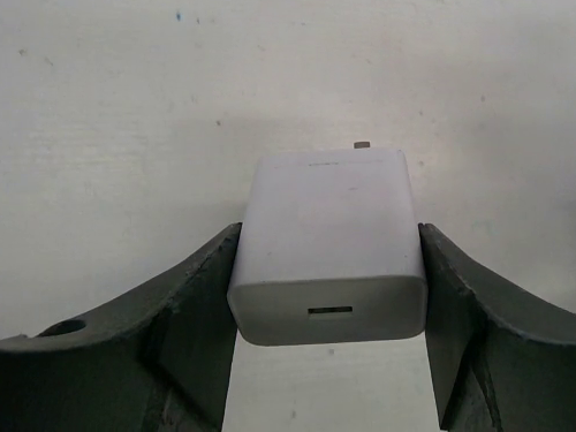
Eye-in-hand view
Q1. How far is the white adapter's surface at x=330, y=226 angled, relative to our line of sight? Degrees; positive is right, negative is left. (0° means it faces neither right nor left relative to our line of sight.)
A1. -6

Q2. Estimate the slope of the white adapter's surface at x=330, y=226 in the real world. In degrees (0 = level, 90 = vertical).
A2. 46 deg

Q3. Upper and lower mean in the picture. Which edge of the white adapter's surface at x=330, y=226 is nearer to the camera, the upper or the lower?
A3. lower

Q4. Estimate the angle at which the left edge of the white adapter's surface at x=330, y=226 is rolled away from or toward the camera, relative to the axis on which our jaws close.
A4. away by 3 deg

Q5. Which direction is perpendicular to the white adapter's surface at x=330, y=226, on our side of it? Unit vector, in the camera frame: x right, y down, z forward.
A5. [-0.14, -0.69, -0.71]

